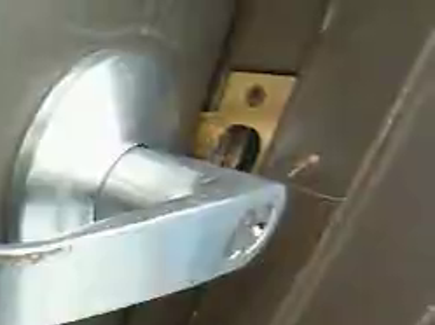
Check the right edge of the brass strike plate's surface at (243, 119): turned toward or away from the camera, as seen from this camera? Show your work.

Normal (right, down, forward): [-0.69, -0.06, -0.73]
Result: toward

